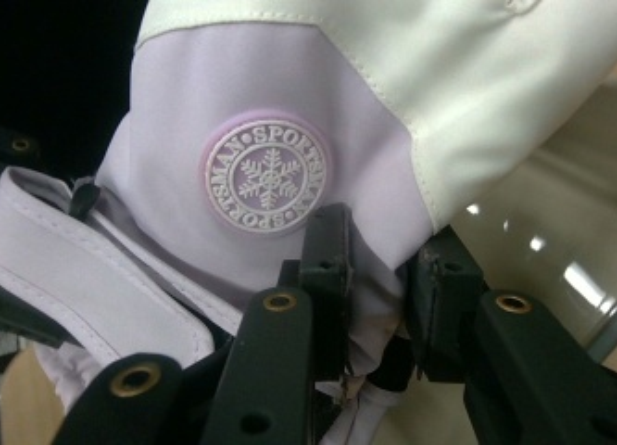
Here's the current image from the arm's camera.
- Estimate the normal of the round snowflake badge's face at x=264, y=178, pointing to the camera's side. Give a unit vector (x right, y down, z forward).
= x=0.02, y=0.45, z=-0.89
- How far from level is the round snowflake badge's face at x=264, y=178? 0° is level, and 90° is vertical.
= 60 degrees
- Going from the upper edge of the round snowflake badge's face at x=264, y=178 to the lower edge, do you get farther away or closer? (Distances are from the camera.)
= farther away
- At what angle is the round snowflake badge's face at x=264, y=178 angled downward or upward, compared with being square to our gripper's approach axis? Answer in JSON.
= {"direction": "down", "degrees": 10}
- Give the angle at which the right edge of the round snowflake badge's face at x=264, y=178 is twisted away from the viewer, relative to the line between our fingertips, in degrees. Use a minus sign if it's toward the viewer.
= 4
